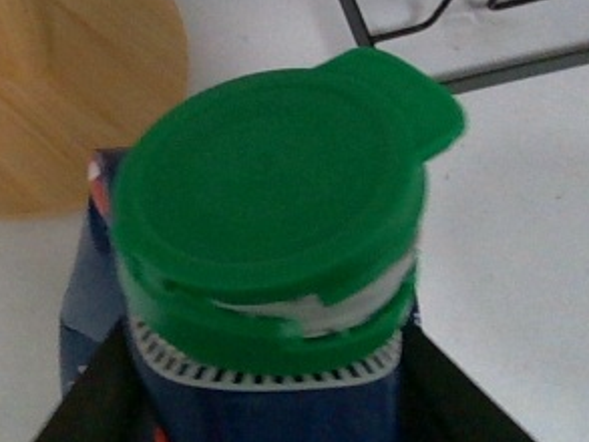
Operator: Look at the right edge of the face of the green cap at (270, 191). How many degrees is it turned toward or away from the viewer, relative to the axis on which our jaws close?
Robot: toward the viewer by 17 deg
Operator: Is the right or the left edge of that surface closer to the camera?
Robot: the right edge
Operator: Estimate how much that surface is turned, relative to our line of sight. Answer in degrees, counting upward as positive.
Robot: 34
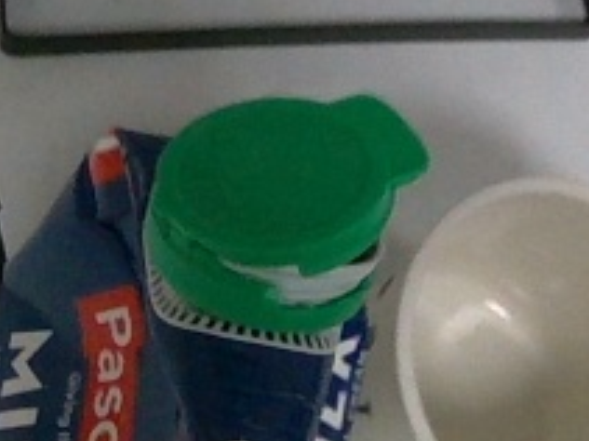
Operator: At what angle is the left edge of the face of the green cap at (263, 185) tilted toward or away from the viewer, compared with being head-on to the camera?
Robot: toward the viewer by 2 deg
